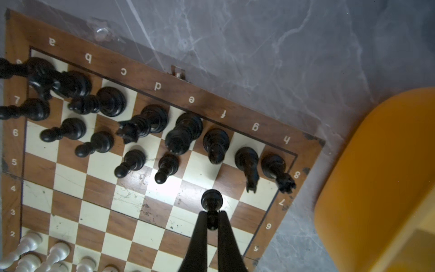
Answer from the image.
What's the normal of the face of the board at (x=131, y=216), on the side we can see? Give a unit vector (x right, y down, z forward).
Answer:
(0.00, 0.28, -0.96)
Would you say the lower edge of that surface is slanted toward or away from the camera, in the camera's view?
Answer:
away
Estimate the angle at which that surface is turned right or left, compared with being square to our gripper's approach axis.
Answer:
left by 2°
